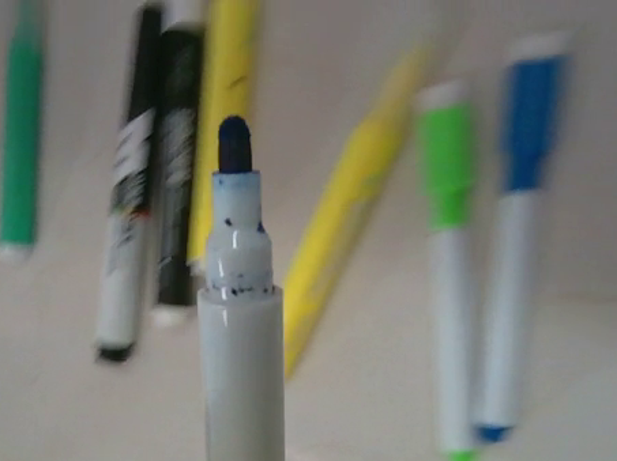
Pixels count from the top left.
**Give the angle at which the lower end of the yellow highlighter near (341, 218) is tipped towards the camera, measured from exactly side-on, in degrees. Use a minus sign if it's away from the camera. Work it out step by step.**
Ends: lower (275, 371); upper (416, 42)
Axis, upper to lower (right, down, forward): (-0.38, 0.92, 0.08)
Result: -2

